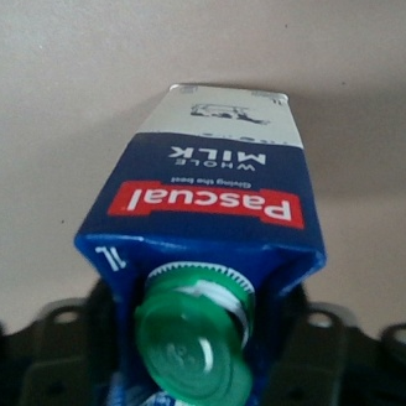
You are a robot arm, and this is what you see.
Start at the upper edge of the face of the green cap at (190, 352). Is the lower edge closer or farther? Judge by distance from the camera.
Farther
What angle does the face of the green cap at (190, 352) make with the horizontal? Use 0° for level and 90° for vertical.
10 degrees
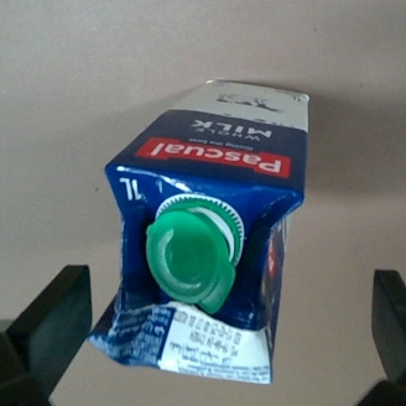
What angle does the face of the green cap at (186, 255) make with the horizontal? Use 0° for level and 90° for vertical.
8 degrees
